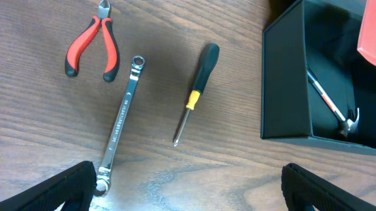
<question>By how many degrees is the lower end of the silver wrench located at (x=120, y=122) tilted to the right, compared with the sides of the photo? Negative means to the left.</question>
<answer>-18</answer>
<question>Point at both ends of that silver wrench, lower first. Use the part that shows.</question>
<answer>(x=96, y=196) and (x=141, y=56)</answer>
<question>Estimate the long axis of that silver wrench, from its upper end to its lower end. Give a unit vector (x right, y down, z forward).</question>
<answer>(-0.23, 0.94, -0.25)</answer>
